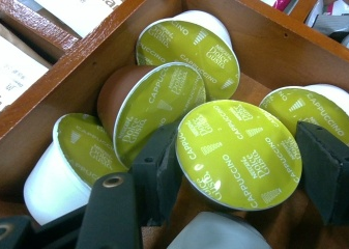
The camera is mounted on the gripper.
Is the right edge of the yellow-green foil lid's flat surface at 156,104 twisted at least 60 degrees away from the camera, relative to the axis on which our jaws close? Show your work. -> Normal (right, down, forward): [0.66, 0.29, -0.69]
Line between the fingertips: [0.98, 0.00, -0.19]
Result: nope
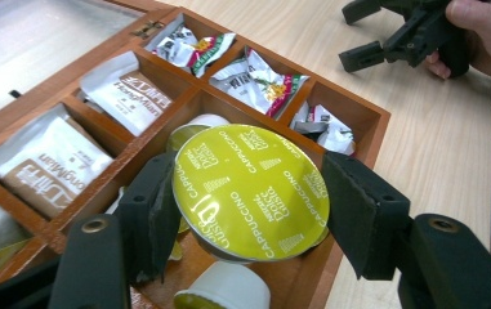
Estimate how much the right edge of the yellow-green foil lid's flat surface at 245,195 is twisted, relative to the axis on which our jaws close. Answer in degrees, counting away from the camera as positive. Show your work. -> Normal (right, down, forward): [0.15, -0.59, -0.79]
Line between the fingertips: [1.00, 0.00, 0.07]
Result: 5
